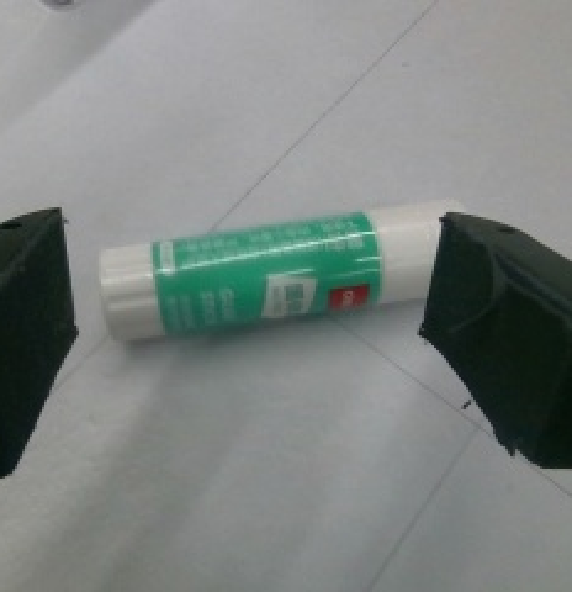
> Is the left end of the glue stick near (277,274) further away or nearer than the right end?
nearer
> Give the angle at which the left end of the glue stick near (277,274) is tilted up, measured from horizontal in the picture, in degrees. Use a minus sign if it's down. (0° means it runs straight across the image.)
-9
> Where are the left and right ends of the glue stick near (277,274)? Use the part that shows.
(102,302) and (467,243)
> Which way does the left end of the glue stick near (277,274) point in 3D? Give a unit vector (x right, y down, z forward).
(-0.98, 0.16, -0.14)
